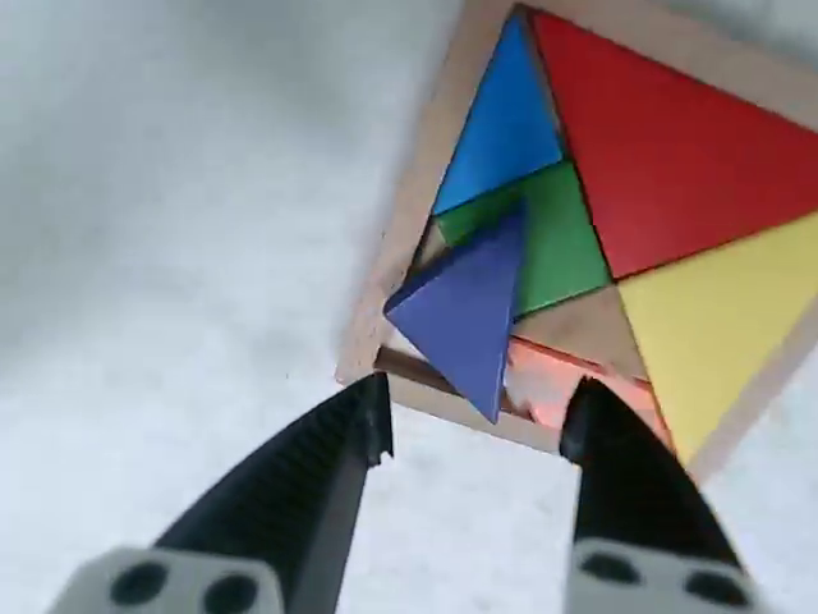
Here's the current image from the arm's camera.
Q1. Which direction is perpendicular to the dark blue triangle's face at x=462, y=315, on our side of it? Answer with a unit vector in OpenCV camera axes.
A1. x=-0.05, y=0.43, z=-0.90

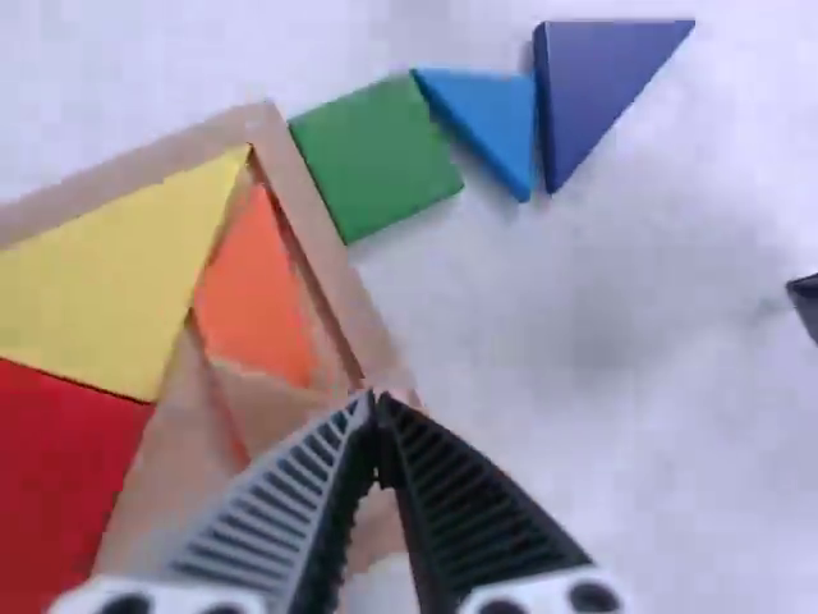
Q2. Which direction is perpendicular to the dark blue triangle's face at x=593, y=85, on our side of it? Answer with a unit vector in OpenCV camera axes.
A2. x=0.07, y=0.03, z=-1.00

